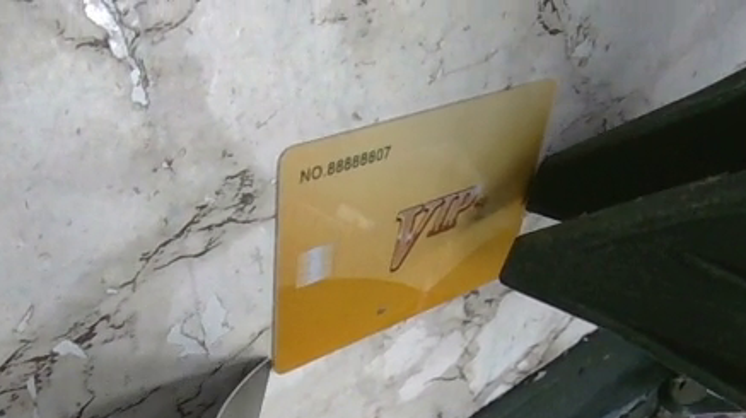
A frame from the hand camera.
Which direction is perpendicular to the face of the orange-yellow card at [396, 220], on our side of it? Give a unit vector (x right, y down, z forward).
(0.69, 0.35, -0.63)
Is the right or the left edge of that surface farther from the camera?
the right edge
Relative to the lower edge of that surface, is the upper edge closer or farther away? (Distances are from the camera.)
closer
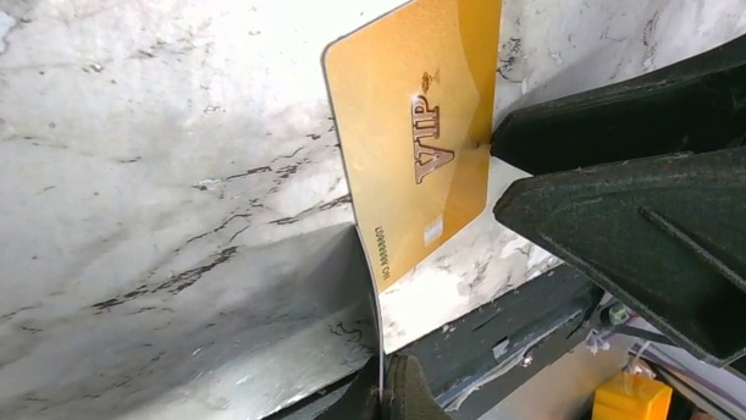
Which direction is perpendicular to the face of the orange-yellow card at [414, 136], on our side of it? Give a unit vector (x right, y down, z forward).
(0.65, 0.49, -0.58)
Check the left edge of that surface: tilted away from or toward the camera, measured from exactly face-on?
toward the camera
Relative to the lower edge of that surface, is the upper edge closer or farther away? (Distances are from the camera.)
closer
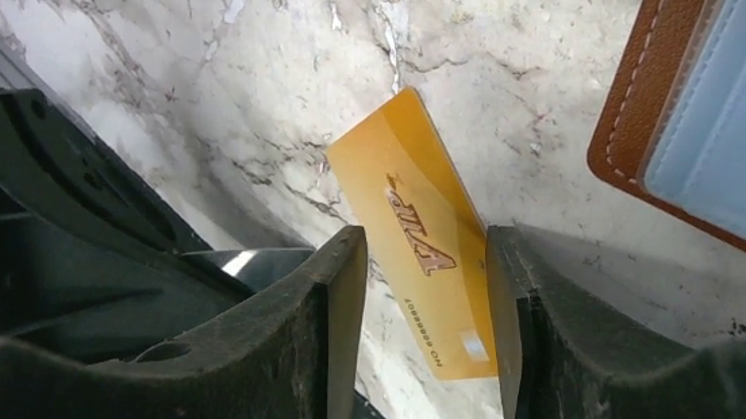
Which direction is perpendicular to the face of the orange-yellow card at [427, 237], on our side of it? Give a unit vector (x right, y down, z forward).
(-0.75, 0.37, -0.55)
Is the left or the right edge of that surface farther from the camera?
the left edge
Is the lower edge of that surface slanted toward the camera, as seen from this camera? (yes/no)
no
